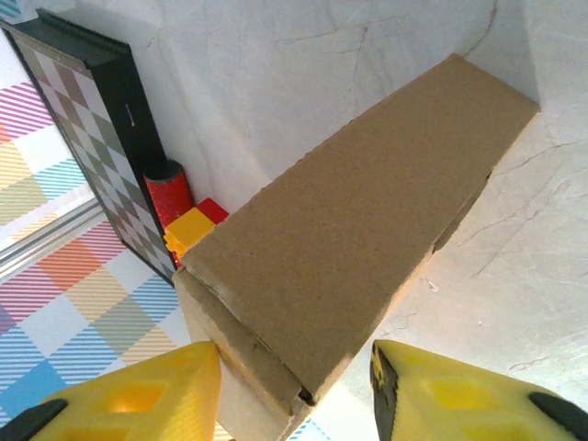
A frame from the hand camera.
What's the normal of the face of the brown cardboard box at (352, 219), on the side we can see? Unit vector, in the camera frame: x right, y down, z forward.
[0.14, -0.54, -0.83]
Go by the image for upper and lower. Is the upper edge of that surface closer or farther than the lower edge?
Farther
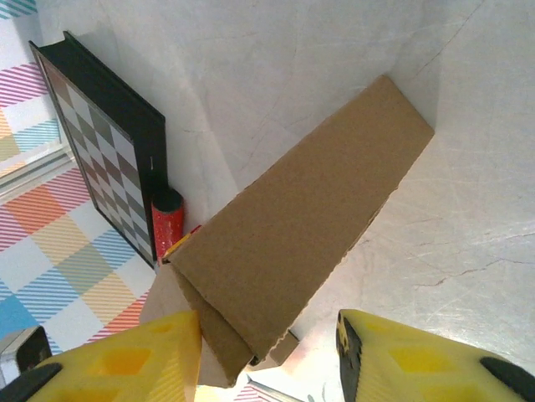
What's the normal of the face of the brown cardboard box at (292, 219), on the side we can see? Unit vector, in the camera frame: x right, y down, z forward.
[0.35, -0.38, -0.86]
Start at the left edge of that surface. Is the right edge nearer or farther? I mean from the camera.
Farther
